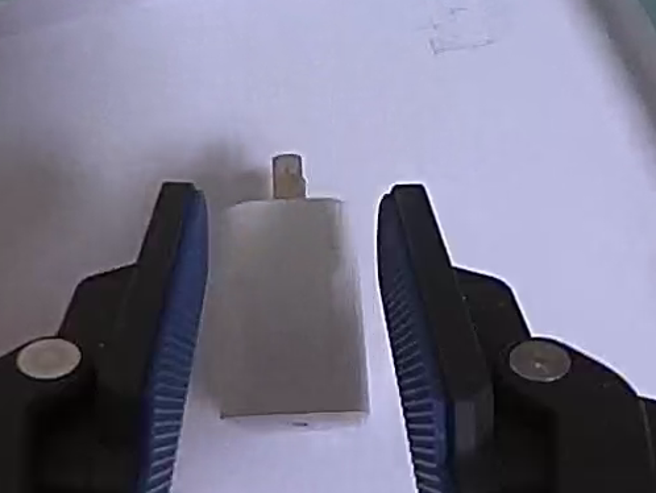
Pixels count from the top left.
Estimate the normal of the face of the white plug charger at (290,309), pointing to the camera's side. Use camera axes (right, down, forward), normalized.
[-0.06, -0.18, -0.98]

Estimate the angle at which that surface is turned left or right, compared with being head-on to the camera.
6 degrees left

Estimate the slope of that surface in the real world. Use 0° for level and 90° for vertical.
7 degrees

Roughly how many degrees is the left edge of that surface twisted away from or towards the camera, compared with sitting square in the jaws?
7 degrees away from the camera

